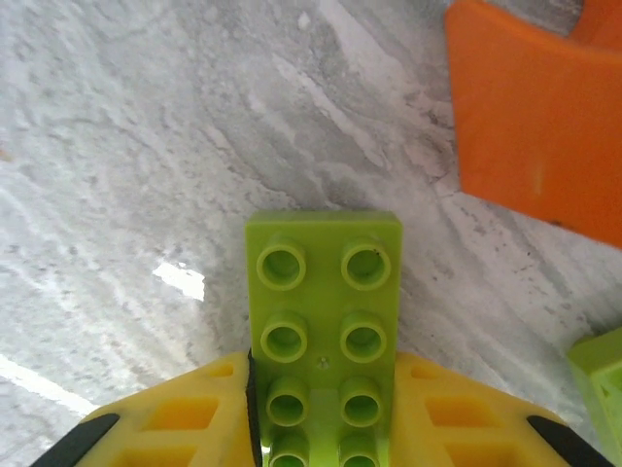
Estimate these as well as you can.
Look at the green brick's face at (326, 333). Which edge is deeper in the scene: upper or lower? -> lower
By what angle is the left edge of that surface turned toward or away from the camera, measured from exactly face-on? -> 2 degrees away
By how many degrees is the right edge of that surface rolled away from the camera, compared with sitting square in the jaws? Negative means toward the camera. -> -2
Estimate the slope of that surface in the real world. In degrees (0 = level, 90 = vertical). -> 3 degrees
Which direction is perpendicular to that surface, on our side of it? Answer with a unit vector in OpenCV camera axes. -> (-0.06, 0.24, -0.97)
